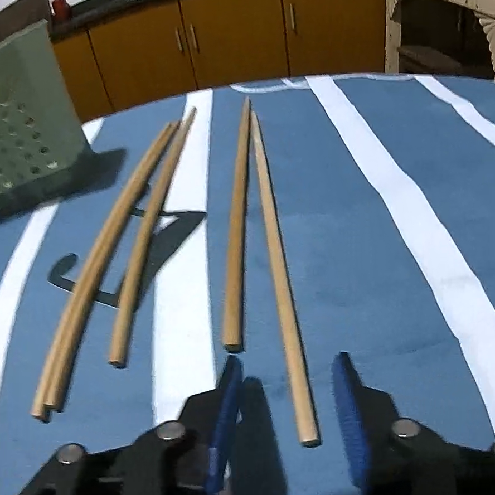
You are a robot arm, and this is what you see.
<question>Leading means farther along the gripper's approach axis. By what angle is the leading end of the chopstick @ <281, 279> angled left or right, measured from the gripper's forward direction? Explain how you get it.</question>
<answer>Ends: upper <253, 111>; lower <310, 447>
Axis, lower to upper (right, down, forward): [-0.06, -0.70, 0.71]
Fingers: [0.11, -0.17, 0.98]
Result: Left by 10 deg</answer>
